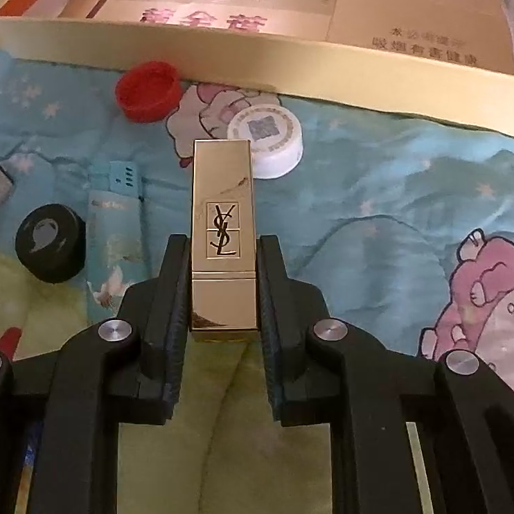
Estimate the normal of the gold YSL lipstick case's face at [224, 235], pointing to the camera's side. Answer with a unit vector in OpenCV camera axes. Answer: (0.00, -0.33, -0.94)
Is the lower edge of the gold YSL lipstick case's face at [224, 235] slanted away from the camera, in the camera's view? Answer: Nope.
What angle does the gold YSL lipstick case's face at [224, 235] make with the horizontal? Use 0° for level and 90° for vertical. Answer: 5°.
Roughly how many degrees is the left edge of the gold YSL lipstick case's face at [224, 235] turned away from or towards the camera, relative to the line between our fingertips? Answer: 4° away.
